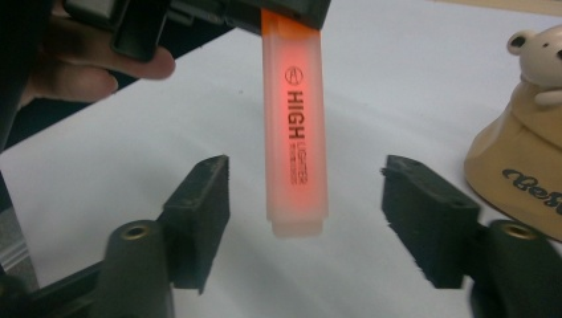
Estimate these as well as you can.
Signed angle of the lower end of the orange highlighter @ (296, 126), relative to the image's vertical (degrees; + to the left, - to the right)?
-4
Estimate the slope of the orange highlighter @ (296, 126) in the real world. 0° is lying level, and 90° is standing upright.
41 degrees
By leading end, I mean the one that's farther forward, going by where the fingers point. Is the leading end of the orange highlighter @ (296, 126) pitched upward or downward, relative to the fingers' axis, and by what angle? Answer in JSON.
{"direction": "up", "degrees": 70}
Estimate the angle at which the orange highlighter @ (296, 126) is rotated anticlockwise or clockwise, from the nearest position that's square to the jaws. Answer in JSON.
{"direction": "anticlockwise", "degrees": 4}
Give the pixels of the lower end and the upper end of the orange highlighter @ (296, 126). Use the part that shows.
(302, 235) and (288, 8)
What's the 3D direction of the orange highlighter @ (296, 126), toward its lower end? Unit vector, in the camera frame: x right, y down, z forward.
(0.06, 1.00, -0.04)
